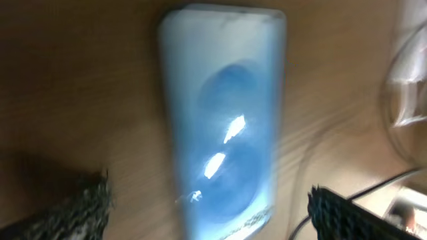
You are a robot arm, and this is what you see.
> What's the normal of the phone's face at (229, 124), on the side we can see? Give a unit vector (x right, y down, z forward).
x=0.59, y=0.22, z=-0.78
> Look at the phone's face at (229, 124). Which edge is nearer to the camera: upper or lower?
upper
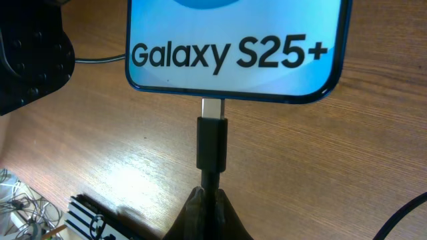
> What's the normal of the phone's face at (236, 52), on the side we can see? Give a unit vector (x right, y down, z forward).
x=-0.43, y=0.08, z=-0.90
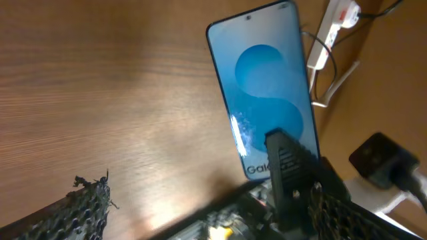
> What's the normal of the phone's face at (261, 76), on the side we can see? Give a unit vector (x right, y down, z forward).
x=-0.11, y=0.36, z=-0.93
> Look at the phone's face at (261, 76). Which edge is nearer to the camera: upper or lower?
upper
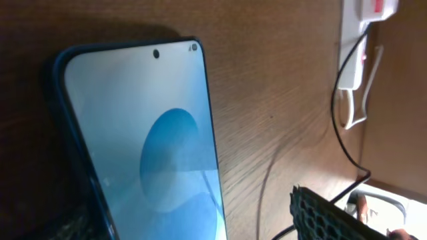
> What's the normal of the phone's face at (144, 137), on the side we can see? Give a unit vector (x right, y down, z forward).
x=0.77, y=0.12, z=-0.63
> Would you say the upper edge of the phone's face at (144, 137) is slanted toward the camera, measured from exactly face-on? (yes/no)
yes
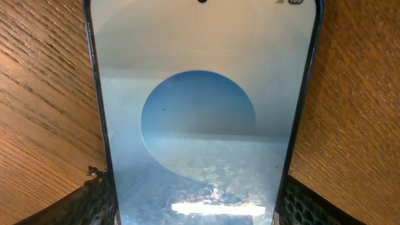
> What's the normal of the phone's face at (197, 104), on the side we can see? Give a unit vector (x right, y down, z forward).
x=0.01, y=0.40, z=-0.91
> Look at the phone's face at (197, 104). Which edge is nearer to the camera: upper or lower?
upper
